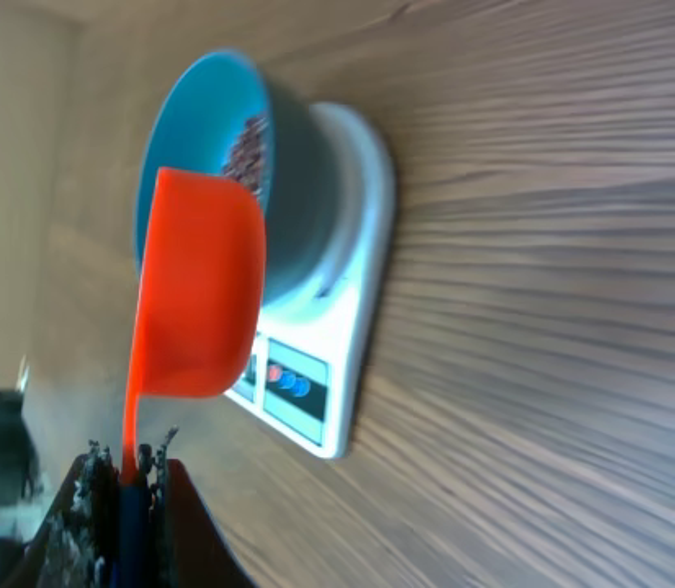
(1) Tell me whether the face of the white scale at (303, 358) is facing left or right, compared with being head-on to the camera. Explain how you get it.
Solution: Normal (right, down, forward): x=-0.73, y=0.00, z=-0.68
Result: Left.
